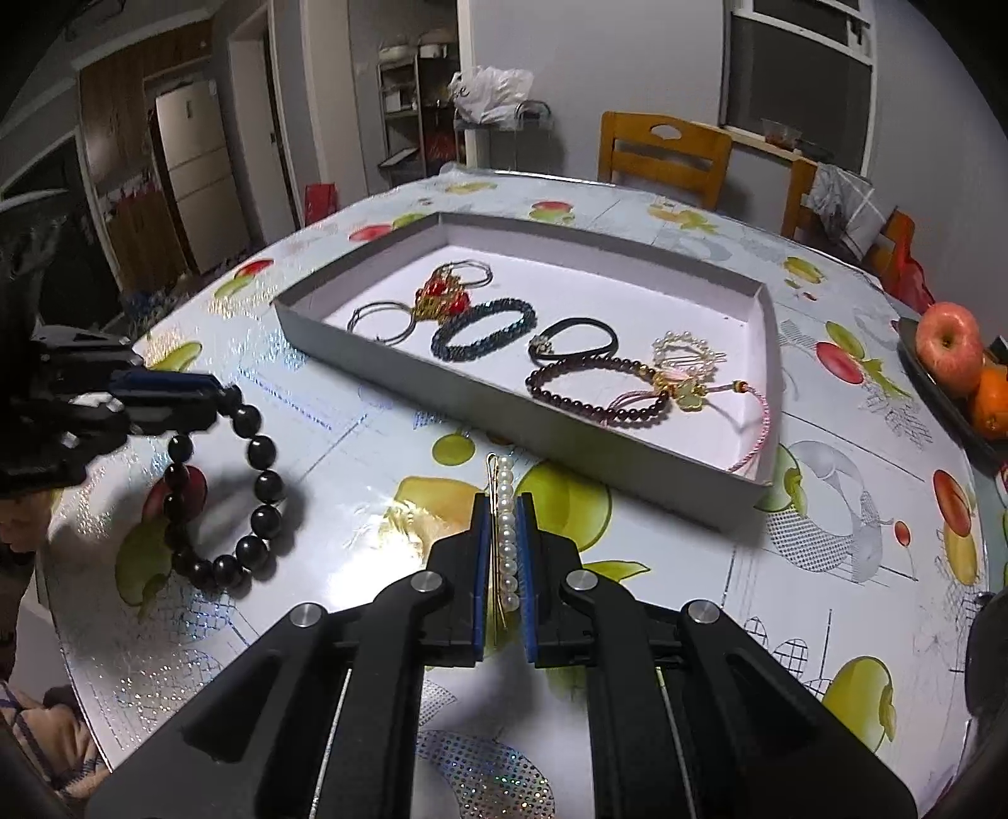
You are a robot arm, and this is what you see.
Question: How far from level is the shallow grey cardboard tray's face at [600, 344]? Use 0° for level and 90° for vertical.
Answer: 0°.

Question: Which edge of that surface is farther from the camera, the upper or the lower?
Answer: The upper edge.

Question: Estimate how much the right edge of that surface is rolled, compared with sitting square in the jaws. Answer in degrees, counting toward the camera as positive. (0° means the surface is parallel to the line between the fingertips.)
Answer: 2

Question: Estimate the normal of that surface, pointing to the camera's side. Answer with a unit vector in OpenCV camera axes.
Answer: [-0.02, -0.70, -0.71]

